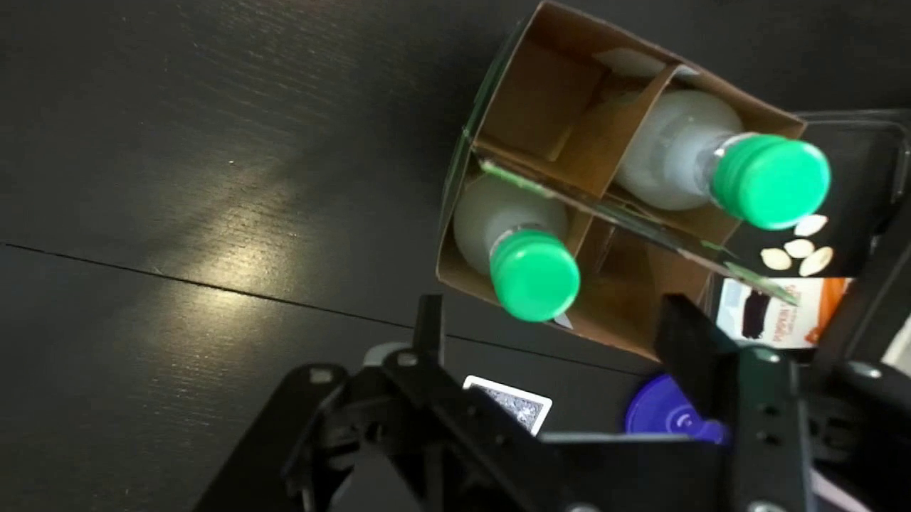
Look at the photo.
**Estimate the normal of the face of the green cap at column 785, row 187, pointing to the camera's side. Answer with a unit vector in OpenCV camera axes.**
(-0.19, 0.43, -0.88)

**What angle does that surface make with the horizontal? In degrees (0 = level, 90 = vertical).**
13°

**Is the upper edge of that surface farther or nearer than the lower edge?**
nearer

